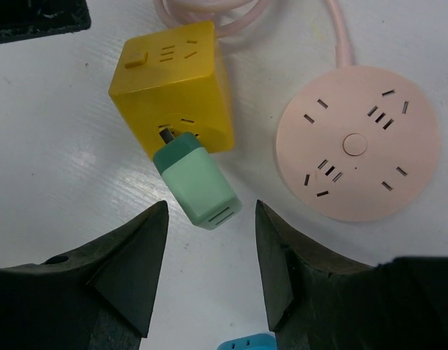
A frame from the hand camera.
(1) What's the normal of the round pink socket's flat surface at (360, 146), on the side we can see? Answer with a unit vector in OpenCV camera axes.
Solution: x=-0.14, y=0.08, z=-0.99
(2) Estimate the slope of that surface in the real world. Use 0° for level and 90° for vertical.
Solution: 0 deg
